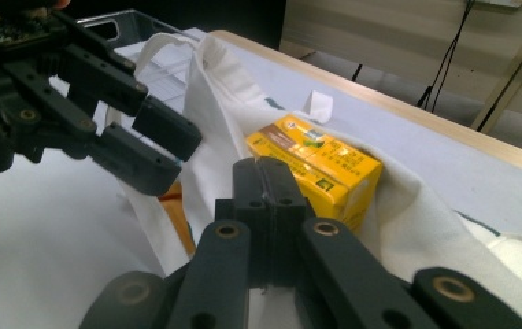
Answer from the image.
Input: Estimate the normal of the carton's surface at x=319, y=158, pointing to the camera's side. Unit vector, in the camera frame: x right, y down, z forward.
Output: x=0.00, y=-0.72, z=-0.69
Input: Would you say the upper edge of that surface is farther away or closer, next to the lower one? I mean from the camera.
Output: farther away
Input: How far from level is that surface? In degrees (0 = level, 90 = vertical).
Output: 3°
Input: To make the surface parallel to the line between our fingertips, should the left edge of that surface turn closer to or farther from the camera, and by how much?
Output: turn it closer to the camera by 4°
